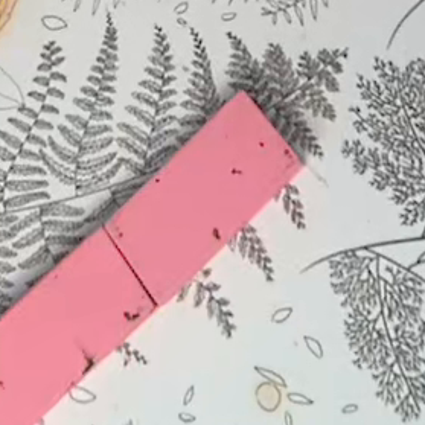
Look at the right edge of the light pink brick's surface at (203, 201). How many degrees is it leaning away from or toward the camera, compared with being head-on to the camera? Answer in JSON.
{"direction": "toward", "degrees": 8}

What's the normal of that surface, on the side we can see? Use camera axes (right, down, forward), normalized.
(-0.13, -0.03, -0.99)

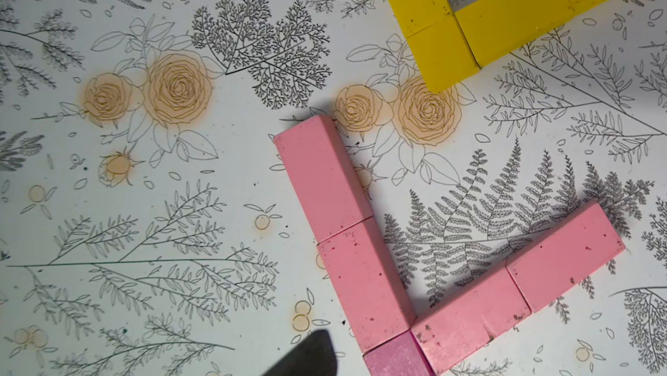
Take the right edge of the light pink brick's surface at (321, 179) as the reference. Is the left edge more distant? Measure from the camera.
yes

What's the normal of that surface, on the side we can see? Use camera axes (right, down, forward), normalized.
(-0.45, 0.09, -0.89)

